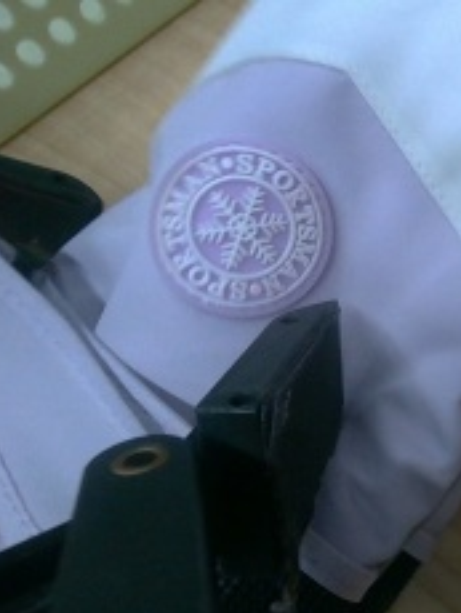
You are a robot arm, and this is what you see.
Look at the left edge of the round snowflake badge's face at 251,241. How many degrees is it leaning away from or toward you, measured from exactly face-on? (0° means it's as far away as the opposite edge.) 6 deg away from me
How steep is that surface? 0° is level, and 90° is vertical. 40 deg
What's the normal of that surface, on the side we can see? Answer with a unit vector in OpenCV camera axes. (-0.14, 0.05, -0.99)
